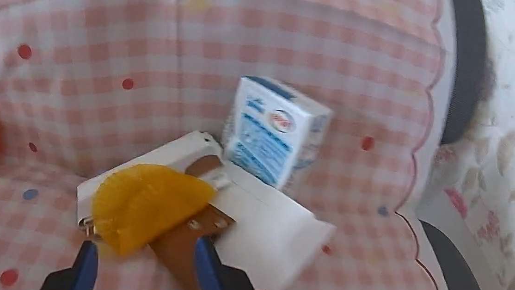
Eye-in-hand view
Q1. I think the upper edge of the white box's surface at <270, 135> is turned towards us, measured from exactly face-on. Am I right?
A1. yes

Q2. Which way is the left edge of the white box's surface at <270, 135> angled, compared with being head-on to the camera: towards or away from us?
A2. away from us

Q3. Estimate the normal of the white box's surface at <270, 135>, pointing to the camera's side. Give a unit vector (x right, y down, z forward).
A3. x=-0.69, y=0.21, z=-0.69

